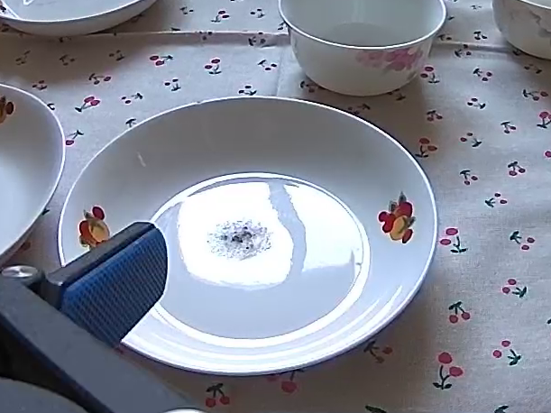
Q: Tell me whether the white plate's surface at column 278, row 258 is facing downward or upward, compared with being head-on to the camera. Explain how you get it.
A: Normal (right, down, forward): (-0.06, -0.68, -0.73)
Result: upward
